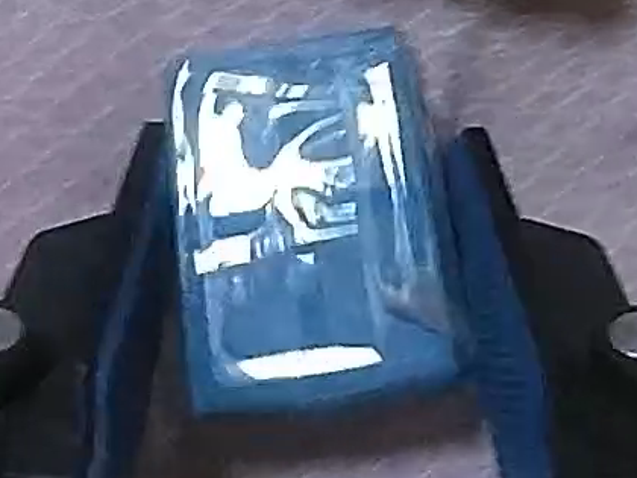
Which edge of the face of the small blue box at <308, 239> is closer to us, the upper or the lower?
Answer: Lower.
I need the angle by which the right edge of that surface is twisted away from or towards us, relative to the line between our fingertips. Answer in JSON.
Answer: {"direction": "towards", "degrees": 5}
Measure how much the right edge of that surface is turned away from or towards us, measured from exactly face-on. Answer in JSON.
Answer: {"direction": "towards", "degrees": 5}
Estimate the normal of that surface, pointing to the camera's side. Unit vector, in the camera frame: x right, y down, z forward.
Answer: [-0.08, -0.28, -0.96]
